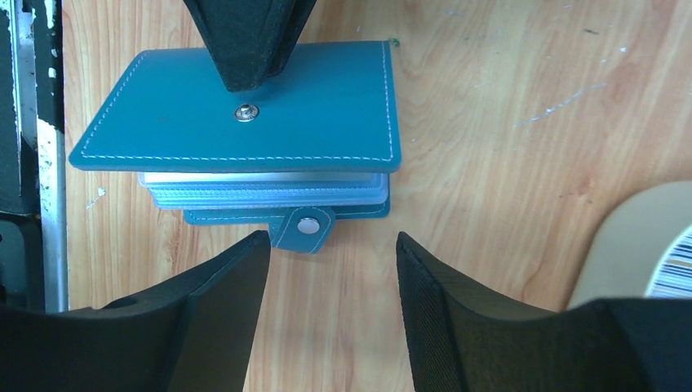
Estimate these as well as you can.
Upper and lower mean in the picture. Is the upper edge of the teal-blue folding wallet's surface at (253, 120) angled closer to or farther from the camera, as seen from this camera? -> farther
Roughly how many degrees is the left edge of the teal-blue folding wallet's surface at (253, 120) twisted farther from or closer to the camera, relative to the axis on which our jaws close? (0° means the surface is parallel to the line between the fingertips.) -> closer by 1 deg
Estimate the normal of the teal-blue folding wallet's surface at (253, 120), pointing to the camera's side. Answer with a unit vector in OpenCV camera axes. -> [0.02, -0.59, -0.80]
